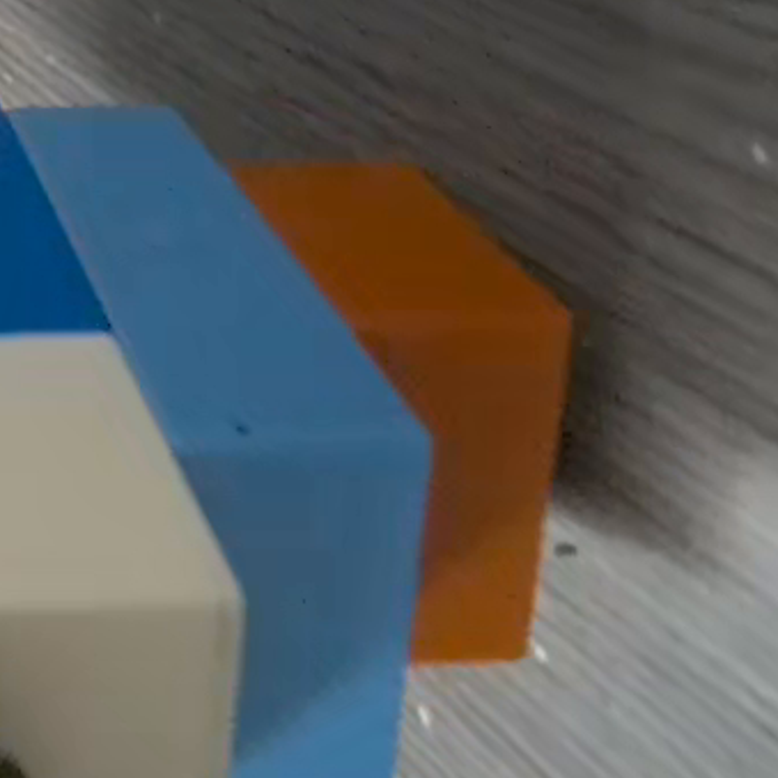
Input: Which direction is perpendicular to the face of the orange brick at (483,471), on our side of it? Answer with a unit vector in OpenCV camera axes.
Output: (0.38, 0.49, -0.78)
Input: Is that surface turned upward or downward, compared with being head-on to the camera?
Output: Down
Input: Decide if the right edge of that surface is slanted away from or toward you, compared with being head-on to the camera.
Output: Away
